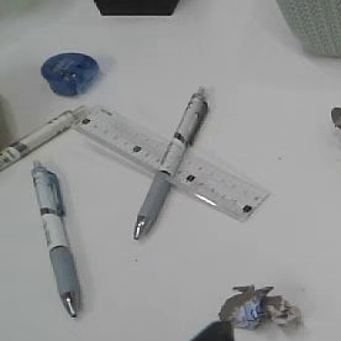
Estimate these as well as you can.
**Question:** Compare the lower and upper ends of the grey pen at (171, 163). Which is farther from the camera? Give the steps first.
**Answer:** Ends: lower (135, 239); upper (205, 89)
Axis, upper to lower (right, down, forward): x=-0.33, y=0.76, z=-0.56
Result: the upper end

